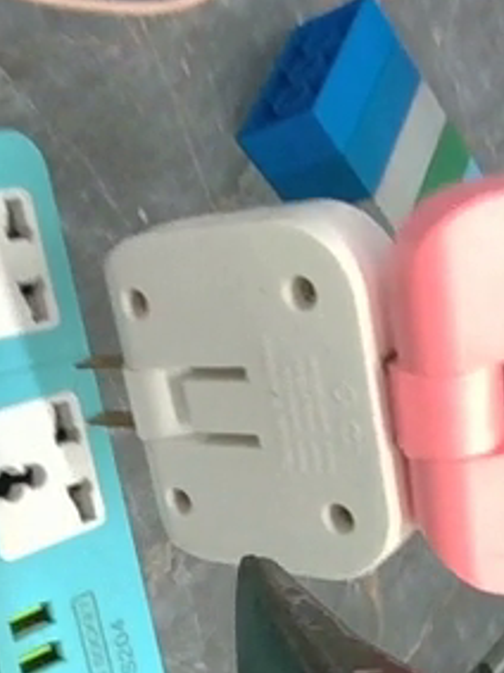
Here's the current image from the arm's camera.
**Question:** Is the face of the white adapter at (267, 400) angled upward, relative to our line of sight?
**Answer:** Nope

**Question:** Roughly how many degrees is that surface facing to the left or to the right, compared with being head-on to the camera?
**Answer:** To the left by 35 degrees

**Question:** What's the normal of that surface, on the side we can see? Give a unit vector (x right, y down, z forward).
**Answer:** (-0.56, 0.25, -0.79)

